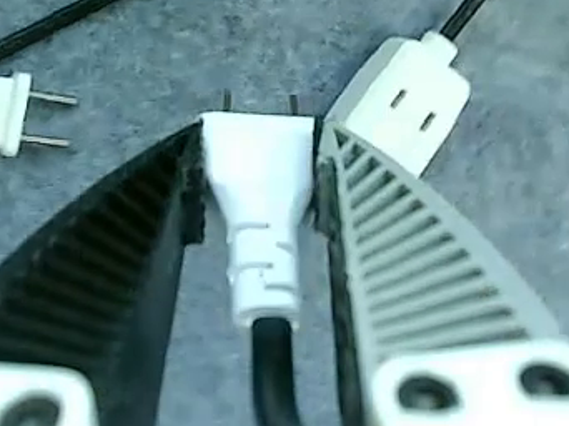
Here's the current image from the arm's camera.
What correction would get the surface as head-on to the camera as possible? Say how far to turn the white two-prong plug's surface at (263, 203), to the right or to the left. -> Turn it to the left by 1°
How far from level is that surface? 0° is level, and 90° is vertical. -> 48°
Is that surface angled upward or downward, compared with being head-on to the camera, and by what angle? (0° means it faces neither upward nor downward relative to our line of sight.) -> Upward by 35°
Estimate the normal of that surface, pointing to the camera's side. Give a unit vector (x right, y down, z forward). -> (0.03, -0.56, -0.83)
